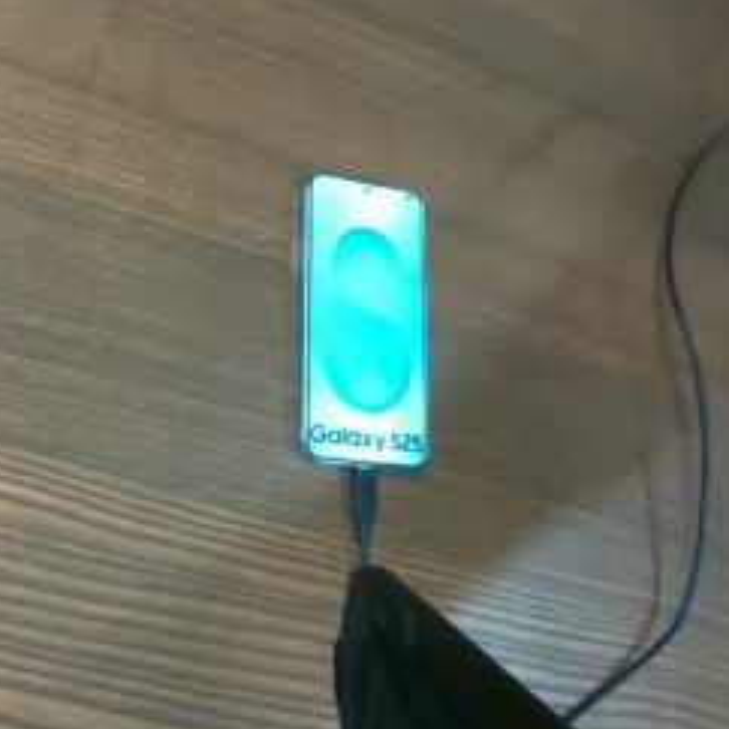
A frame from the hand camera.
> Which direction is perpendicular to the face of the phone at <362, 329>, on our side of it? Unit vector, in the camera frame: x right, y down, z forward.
(0.51, -0.17, -0.84)
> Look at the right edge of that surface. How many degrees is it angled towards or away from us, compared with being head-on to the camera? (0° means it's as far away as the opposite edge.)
32 degrees away from us
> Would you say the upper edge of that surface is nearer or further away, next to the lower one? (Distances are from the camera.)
further away
